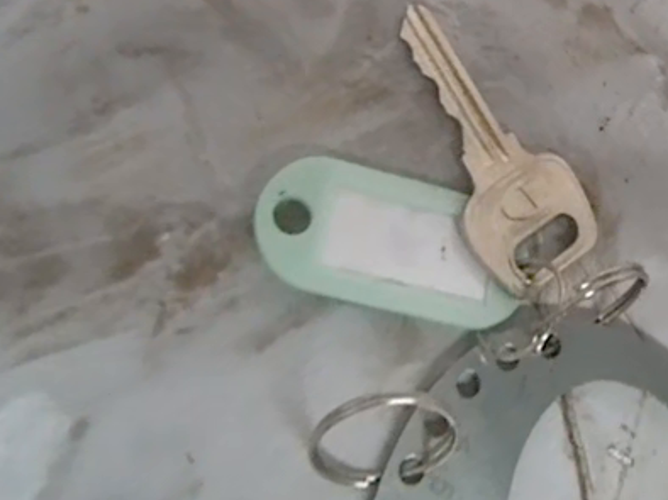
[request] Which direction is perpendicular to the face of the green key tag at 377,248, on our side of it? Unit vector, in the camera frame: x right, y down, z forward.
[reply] x=0.17, y=-0.16, z=-0.97
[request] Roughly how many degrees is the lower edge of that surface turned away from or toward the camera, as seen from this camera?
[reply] Toward by 9 degrees.
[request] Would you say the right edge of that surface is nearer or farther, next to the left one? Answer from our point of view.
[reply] Farther.
